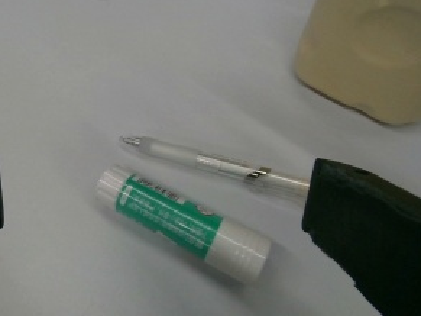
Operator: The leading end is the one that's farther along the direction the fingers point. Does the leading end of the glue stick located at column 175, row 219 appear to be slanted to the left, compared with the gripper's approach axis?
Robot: yes
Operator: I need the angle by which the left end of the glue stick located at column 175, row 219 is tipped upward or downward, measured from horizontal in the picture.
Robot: up by 29 degrees
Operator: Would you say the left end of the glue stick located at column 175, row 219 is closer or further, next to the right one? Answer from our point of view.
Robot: further
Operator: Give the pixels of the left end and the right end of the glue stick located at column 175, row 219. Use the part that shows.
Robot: column 100, row 178 and column 262, row 266
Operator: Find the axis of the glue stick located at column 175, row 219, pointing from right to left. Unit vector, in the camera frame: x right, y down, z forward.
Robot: [-0.90, -0.41, 0.12]
